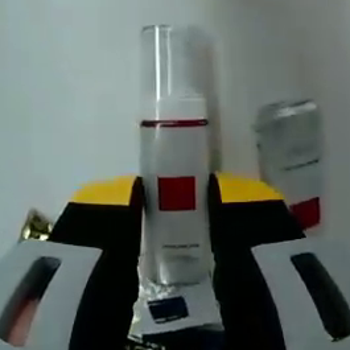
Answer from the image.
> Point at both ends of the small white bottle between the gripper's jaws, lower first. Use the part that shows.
(177, 284) and (170, 25)
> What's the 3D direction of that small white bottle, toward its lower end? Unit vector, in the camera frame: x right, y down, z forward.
[0.03, 1.00, 0.04]
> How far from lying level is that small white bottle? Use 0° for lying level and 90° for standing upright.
14 degrees
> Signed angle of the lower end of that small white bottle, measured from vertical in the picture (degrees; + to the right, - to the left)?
2
